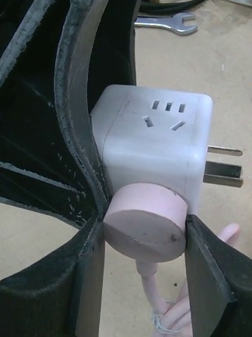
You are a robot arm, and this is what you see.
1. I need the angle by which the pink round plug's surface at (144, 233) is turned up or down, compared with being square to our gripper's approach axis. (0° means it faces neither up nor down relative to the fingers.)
up by 11 degrees
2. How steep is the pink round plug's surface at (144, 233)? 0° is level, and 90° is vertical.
60 degrees
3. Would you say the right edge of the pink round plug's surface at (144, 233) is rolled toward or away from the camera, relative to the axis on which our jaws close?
toward
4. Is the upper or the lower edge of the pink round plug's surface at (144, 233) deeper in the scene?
lower
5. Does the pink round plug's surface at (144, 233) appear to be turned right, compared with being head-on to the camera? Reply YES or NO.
NO
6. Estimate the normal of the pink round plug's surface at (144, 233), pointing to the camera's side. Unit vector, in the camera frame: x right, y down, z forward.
(-0.22, 0.59, -0.78)
